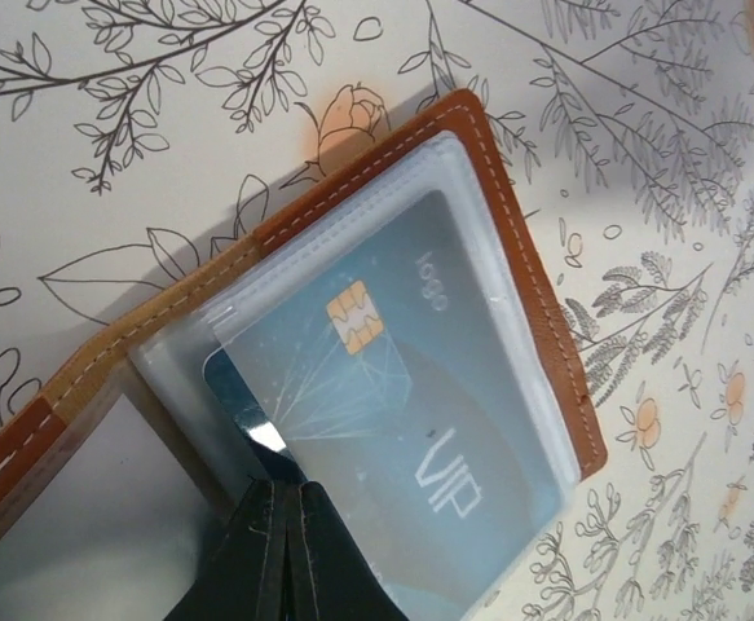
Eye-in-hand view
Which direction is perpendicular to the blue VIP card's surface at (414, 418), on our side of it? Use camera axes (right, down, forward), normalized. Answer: x=0.60, y=0.17, z=-0.78
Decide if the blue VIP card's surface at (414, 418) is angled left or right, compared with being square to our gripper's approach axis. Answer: right
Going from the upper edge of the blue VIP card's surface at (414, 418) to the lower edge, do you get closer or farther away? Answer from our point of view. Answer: farther away
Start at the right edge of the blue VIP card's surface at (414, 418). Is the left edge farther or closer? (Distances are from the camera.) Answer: closer
